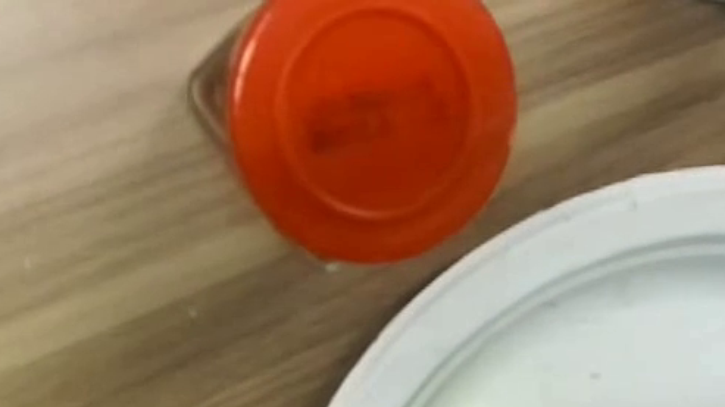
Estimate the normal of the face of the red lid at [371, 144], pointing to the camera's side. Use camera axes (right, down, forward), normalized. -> [0.17, 0.07, -0.98]
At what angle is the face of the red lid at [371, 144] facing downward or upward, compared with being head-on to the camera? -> Down by 1°.
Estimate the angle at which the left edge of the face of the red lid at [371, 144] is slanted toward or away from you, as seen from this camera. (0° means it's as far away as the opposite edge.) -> Toward by 10°.
